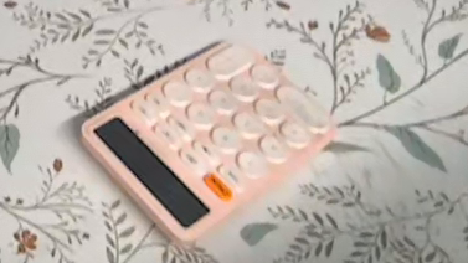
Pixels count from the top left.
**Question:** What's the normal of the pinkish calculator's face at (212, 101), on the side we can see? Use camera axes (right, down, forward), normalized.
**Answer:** x=0.30, y=-0.64, z=-0.71

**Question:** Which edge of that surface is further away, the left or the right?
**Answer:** right

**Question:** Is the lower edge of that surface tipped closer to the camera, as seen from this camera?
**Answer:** yes

